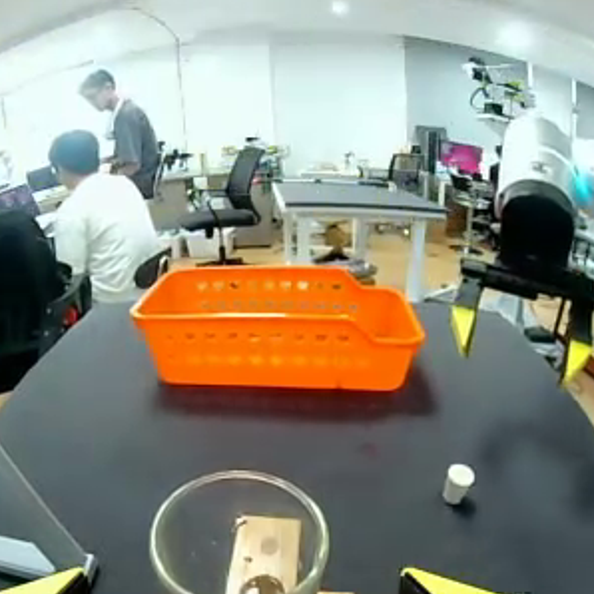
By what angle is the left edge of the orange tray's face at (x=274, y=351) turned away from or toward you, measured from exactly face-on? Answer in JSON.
{"direction": "away", "degrees": 7}
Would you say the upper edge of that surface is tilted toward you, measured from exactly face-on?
yes
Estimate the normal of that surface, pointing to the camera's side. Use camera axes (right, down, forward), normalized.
[-0.04, 0.50, -0.86]
